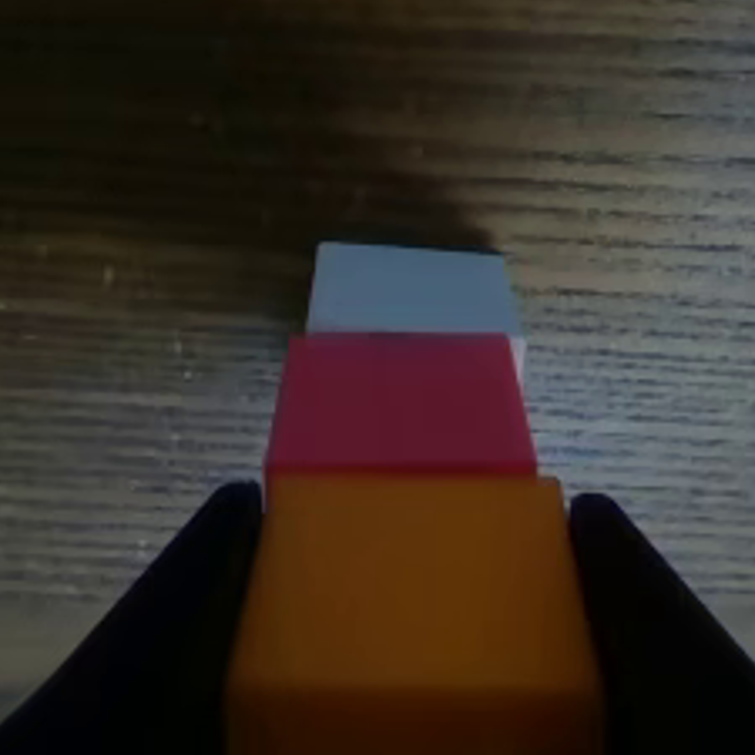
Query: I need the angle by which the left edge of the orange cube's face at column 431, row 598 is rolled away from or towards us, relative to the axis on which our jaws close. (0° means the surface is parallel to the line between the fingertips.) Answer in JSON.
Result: {"direction": "towards", "degrees": 1}
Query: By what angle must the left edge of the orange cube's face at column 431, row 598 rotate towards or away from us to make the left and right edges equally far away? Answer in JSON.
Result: {"turn": "away", "degrees": 2}
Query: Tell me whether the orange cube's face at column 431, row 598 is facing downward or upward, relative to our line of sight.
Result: up
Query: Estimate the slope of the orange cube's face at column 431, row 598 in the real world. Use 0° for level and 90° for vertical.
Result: 87 degrees
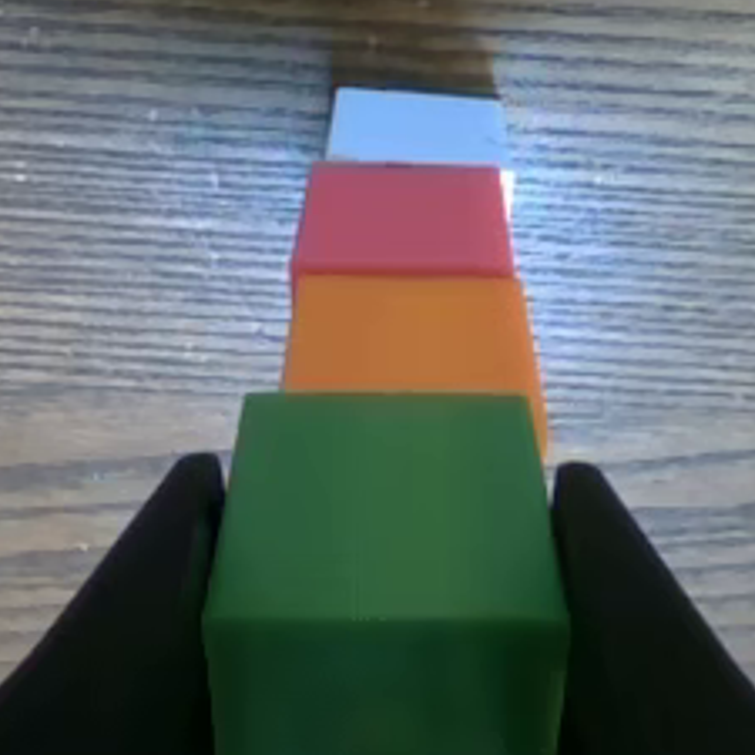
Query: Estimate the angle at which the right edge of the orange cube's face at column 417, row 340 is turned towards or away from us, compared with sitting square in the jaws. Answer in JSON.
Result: {"direction": "towards", "degrees": 1}
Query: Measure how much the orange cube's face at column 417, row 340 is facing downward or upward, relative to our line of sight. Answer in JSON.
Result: {"direction": "up", "degrees": 50}
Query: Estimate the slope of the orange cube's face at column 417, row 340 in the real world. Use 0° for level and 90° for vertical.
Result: 83 degrees
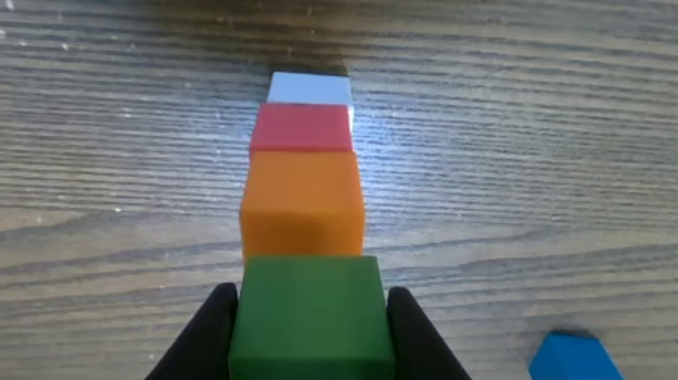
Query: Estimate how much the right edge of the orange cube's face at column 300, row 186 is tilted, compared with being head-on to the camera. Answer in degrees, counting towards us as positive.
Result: -2
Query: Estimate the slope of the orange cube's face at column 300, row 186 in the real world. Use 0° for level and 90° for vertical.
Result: 76 degrees
